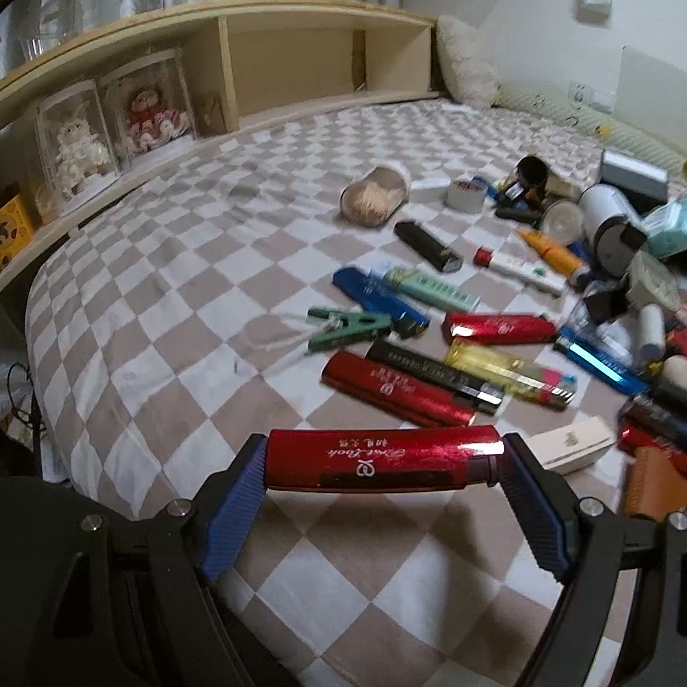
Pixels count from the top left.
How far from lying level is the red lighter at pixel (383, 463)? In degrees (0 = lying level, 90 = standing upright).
3 degrees

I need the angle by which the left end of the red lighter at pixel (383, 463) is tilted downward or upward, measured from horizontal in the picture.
1 degree down

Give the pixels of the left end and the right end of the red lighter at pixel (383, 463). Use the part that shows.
(261, 459) and (504, 456)

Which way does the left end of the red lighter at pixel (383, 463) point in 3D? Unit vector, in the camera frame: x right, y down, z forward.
(-0.99, 0.01, 0.11)

